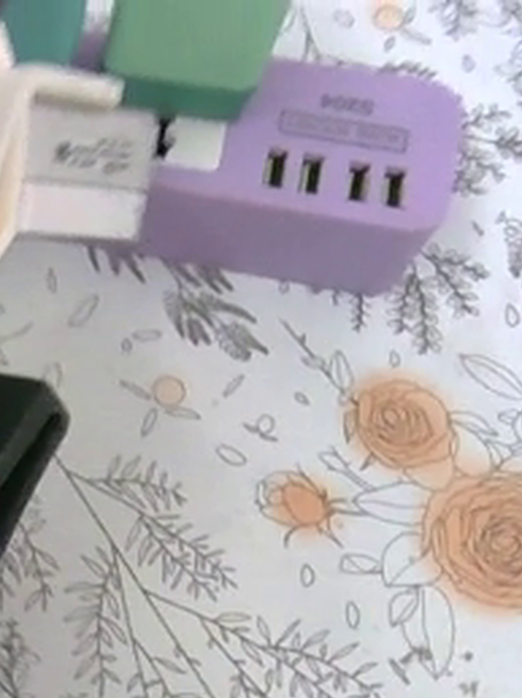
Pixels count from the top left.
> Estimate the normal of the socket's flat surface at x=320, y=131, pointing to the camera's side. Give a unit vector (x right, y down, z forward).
(0.29, -0.47, -0.84)
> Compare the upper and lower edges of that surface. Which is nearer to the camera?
the lower edge
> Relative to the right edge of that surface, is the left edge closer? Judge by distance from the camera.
yep
